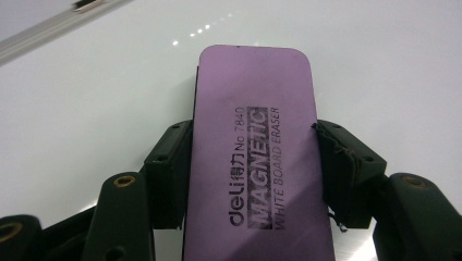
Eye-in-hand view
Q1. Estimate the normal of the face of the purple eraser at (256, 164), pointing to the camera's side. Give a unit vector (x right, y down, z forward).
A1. (0.05, -0.37, -0.93)

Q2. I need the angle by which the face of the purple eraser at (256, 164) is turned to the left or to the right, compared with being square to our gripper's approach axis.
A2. to the right by 4 deg

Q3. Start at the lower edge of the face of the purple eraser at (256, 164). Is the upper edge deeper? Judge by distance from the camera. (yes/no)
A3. yes

